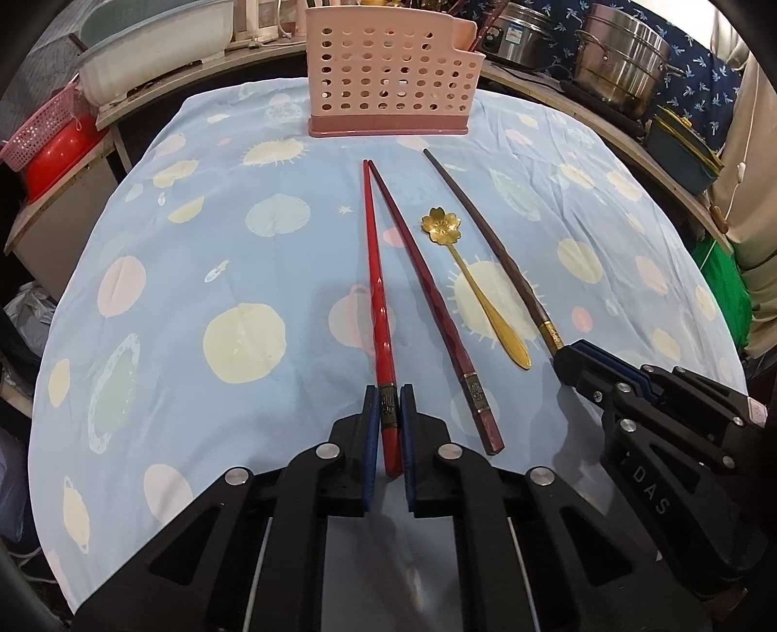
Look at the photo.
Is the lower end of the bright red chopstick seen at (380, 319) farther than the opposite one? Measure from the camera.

No

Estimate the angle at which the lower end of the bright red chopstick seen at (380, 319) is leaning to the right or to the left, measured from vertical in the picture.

Right by 6°

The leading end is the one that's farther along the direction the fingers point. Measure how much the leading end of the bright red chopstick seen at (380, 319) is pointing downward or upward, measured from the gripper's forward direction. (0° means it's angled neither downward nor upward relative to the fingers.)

Up by 41°

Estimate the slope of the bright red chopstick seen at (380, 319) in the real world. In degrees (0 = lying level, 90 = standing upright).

2°

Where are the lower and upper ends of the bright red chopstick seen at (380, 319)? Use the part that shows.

(396, 478) and (365, 161)

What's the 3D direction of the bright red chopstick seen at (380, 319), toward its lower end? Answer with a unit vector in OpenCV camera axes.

(0.10, 0.83, -0.55)

